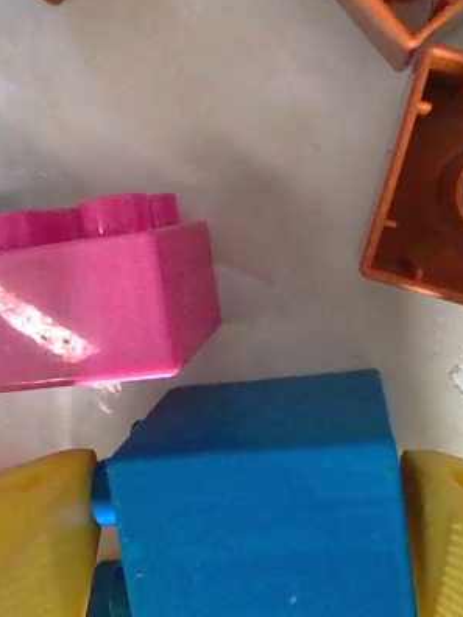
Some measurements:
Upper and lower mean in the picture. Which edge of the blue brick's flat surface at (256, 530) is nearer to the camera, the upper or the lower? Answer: the upper edge
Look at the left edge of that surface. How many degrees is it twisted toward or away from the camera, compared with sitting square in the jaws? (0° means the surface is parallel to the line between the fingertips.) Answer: away from the camera by 8°
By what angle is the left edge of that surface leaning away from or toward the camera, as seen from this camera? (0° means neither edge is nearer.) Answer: away from the camera by 8°
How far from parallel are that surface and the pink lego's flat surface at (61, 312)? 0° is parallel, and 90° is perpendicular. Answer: 3°
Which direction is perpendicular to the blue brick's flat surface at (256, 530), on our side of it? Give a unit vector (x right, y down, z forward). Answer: x=-0.15, y=0.15, z=-0.98
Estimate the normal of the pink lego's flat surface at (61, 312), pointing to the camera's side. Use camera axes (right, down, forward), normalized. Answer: x=-0.18, y=0.18, z=-0.97
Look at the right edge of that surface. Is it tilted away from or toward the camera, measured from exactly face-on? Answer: toward the camera
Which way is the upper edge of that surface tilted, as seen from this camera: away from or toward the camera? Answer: toward the camera
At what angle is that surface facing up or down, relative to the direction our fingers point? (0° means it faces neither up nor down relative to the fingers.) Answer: up by 21°
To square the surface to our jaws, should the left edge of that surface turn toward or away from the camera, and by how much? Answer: turn it toward the camera by 9°
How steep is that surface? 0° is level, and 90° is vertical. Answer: 1°
